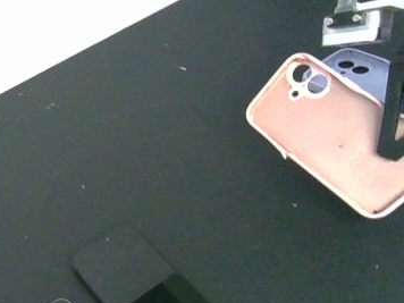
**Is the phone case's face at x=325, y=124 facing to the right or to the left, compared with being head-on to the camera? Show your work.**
Normal (right, down, forward): (-0.40, 0.03, -0.91)
Result: To the left.

